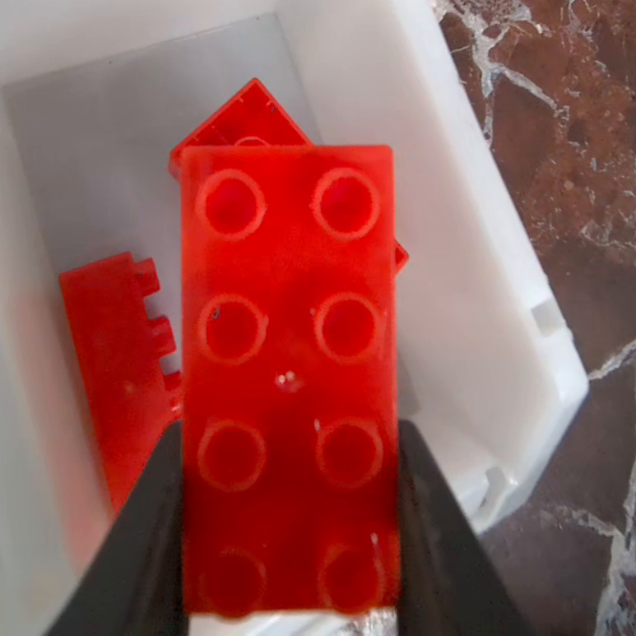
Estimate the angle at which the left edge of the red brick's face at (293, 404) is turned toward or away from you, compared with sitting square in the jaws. toward me by 3 degrees
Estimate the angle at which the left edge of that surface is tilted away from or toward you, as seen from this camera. toward me by 4 degrees
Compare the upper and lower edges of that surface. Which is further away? the lower edge
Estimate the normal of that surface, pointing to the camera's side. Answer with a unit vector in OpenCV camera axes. [0.11, 0.17, -0.98]
